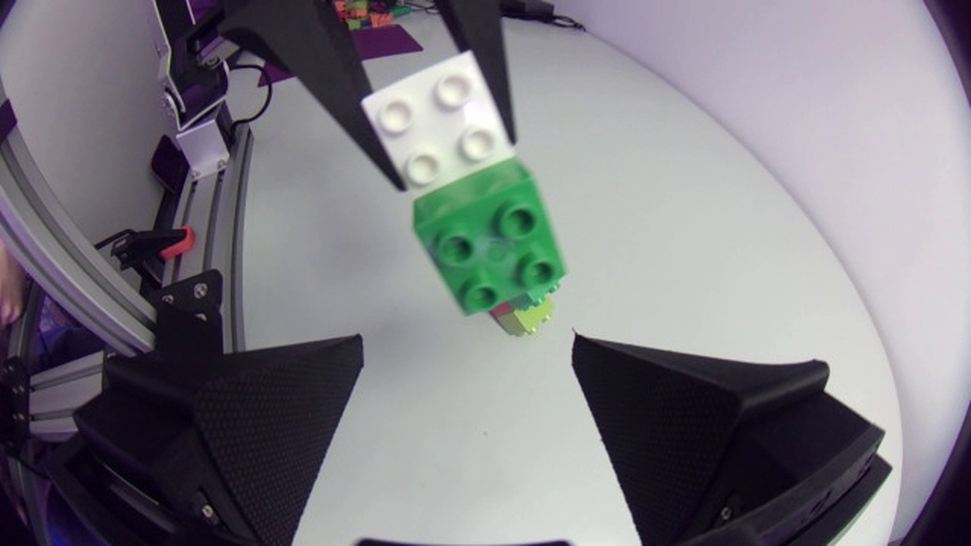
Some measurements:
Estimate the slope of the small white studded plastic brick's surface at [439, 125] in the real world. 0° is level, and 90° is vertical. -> 62°.
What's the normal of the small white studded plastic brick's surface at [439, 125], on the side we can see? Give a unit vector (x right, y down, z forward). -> [0.09, 0.48, -0.88]
